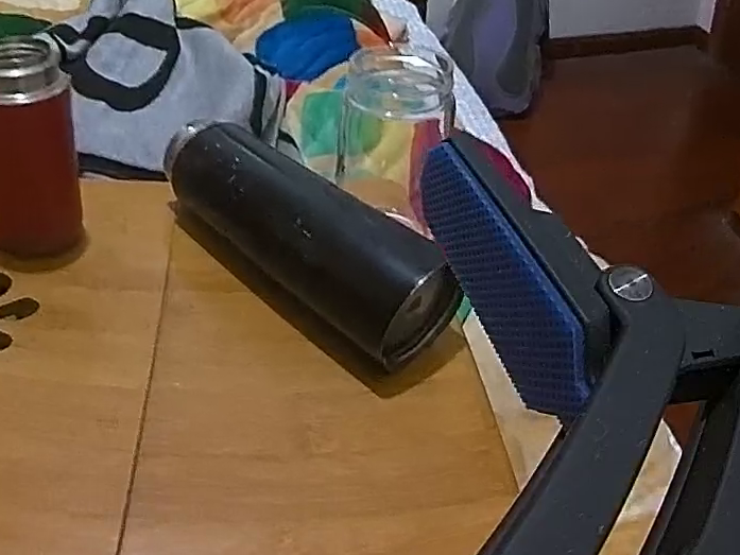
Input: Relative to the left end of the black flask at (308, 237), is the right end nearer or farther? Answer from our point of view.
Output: Nearer
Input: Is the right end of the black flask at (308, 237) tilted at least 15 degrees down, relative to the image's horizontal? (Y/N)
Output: Y
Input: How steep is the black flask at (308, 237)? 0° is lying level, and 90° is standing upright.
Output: 0 degrees
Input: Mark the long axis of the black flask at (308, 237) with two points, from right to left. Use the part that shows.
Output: (443, 332) and (176, 136)
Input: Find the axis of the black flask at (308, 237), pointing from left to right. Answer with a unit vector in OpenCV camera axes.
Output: [0.70, 0.52, -0.49]
